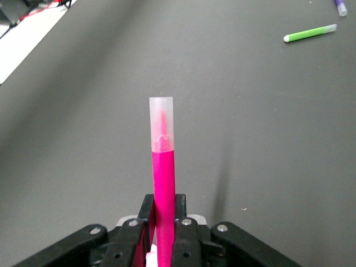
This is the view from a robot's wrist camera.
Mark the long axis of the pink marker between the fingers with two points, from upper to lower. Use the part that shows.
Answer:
161,97 and 166,266
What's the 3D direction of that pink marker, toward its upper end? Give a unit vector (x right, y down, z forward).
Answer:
x=-0.03, y=-1.00, z=0.01
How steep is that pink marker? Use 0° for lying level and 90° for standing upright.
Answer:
31 deg
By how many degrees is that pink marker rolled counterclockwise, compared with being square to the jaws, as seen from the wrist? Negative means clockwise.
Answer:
1
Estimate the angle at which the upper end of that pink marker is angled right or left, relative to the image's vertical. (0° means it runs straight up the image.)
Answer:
left by 2 deg
